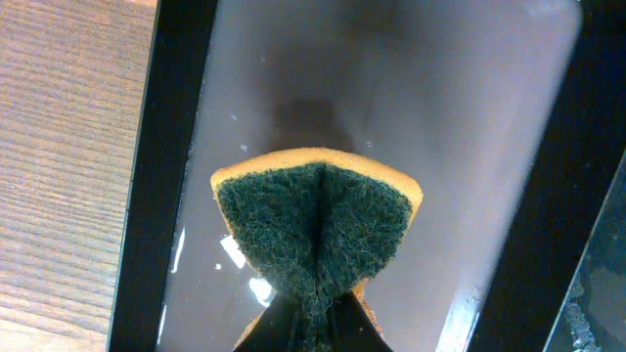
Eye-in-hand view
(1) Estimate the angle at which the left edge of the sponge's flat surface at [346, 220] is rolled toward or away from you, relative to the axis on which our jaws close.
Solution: 2 degrees away
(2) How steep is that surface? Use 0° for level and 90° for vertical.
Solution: 19 degrees
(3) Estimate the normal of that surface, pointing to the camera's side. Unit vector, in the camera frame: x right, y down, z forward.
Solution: [-0.05, -0.15, -0.99]
